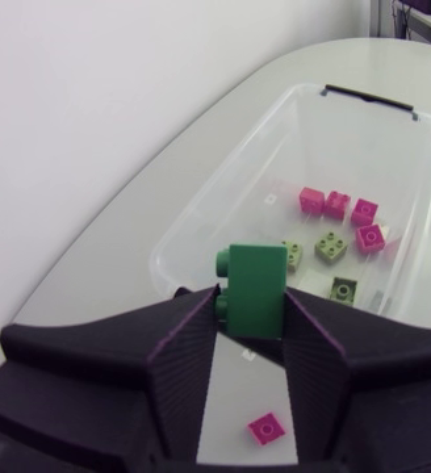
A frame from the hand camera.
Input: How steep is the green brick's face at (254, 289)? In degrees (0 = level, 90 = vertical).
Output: 29 deg
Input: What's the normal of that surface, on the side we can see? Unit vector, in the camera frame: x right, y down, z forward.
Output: (-0.13, -0.07, -0.99)
